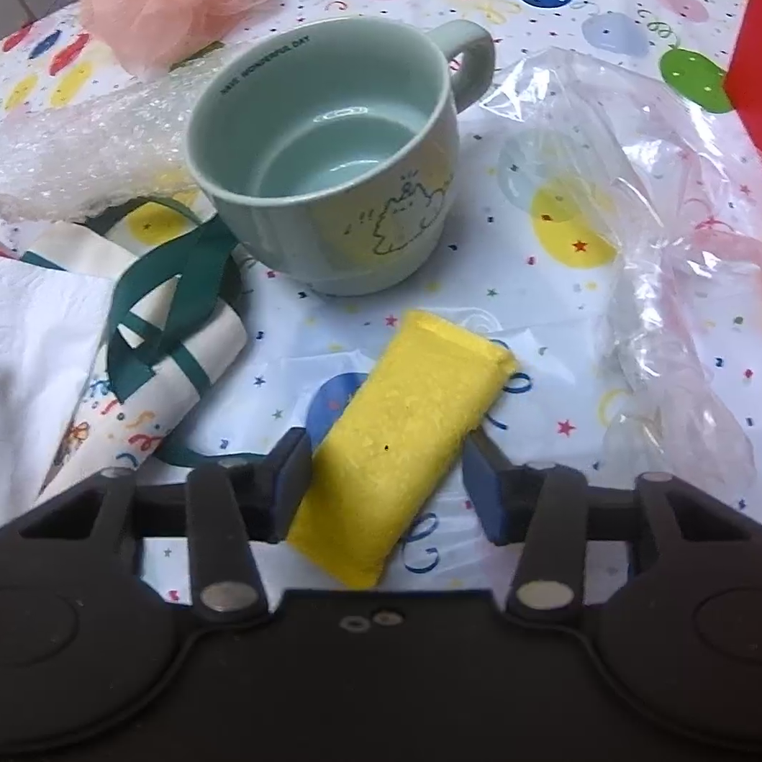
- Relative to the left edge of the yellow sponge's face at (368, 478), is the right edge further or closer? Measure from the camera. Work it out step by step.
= Normal (right, down, forward): [-0.20, -0.16, -0.97]
Result: closer
